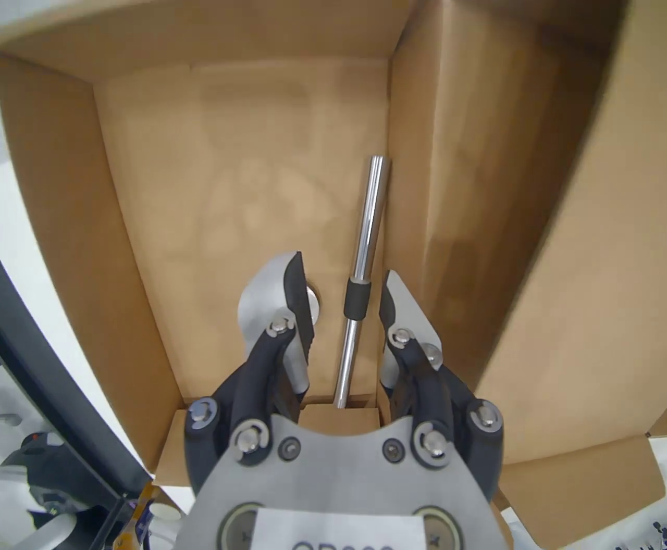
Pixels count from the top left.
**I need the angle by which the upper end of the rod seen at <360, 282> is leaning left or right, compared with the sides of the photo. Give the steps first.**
Ends: upper <382, 155>; lower <338, 408>
Result: right by 10°

